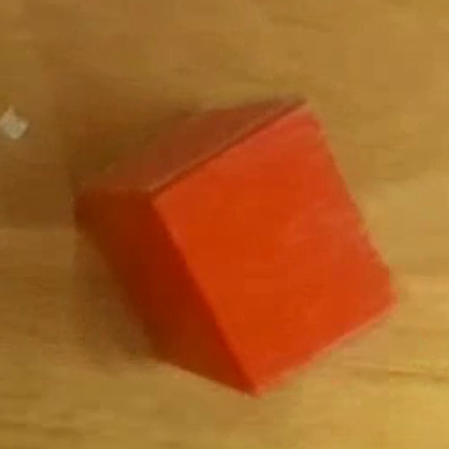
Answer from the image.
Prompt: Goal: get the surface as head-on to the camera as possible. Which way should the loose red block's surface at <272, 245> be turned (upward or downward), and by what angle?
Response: Turn it 6° up.

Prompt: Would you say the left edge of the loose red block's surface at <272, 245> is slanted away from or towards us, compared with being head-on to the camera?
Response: Towards.

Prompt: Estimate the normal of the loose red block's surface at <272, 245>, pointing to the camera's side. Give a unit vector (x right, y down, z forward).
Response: (0.36, 0.08, -0.93)

